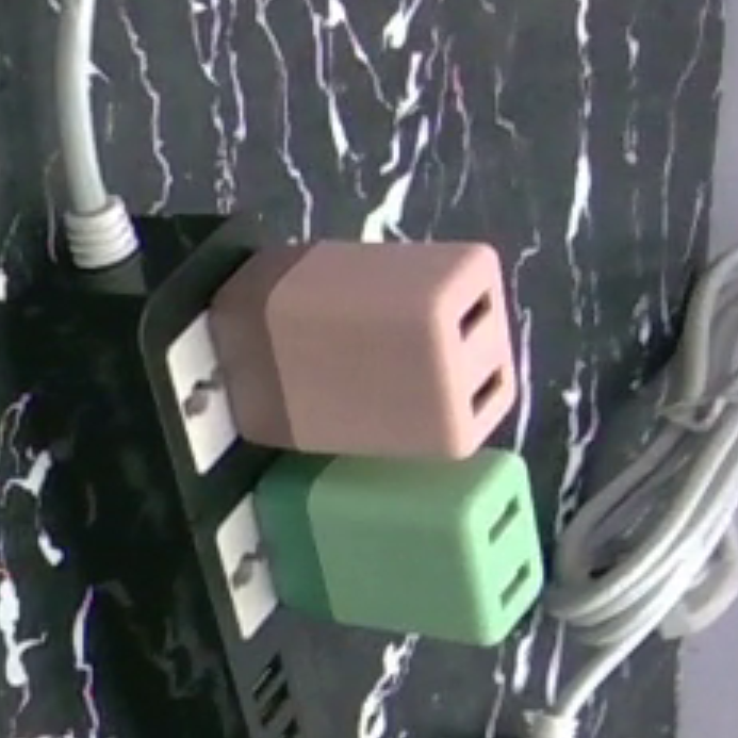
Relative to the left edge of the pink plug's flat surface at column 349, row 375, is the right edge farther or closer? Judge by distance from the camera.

closer

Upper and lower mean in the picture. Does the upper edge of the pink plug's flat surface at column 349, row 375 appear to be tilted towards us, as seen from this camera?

yep

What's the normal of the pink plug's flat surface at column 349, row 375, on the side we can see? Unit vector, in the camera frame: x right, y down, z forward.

x=-0.39, y=0.54, z=-0.75

